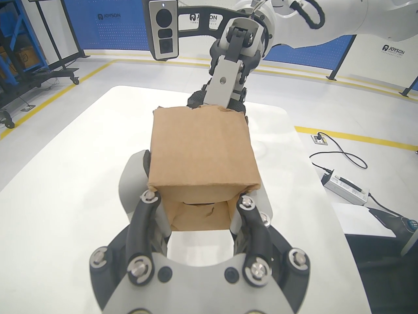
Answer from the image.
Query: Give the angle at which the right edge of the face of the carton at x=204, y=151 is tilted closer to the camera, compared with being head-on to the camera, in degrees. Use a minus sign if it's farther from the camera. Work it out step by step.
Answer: Normal (right, down, forward): (0.06, -0.62, -0.79)
Result: -3
